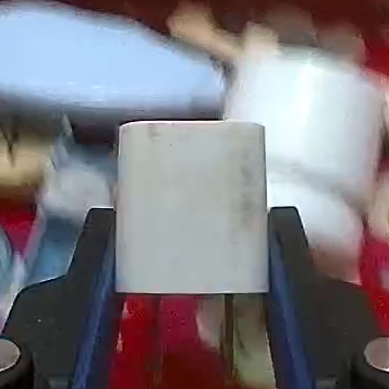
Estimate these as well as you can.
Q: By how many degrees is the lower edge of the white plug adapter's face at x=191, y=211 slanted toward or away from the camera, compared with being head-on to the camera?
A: 5 degrees toward the camera
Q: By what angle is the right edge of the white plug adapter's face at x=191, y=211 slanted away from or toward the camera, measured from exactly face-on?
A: 1 degree away from the camera
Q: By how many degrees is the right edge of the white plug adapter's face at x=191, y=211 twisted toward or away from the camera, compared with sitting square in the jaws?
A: 1 degree away from the camera
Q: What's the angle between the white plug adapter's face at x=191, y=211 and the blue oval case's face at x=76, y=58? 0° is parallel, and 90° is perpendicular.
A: 28 degrees
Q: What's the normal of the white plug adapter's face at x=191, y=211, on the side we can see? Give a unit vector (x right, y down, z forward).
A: (0.01, -0.12, -0.99)
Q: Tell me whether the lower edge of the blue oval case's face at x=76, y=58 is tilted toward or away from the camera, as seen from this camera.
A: Toward the camera
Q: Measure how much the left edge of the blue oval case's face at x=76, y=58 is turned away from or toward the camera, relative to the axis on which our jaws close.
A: 4 degrees toward the camera
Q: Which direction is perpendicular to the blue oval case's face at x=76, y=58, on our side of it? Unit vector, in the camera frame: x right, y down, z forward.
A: (0.07, -0.56, -0.83)
